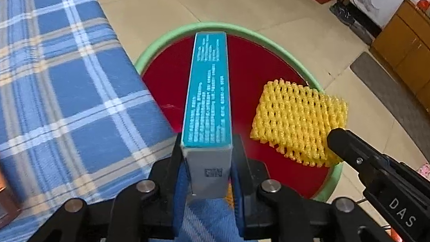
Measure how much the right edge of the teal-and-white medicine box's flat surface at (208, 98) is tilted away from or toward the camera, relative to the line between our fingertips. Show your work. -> Normal (right, down, forward): (-0.01, -0.59, -0.81)
Line between the fingertips: (1.00, 0.00, 0.02)
Result: 2 degrees toward the camera
